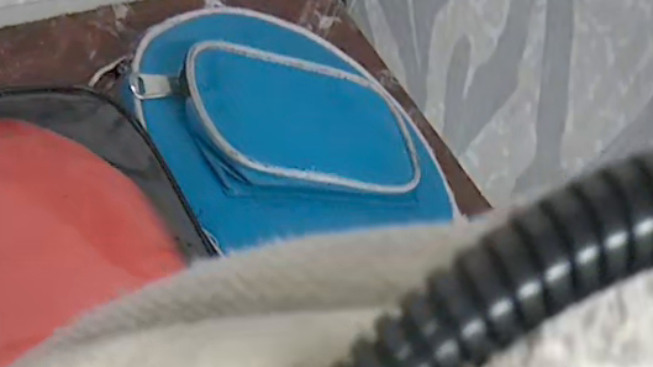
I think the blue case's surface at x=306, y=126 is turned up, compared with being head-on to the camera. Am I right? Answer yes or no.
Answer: yes
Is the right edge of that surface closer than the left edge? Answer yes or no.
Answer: no
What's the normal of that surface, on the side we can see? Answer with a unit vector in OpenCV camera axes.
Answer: x=0.42, y=-0.68, z=-0.60
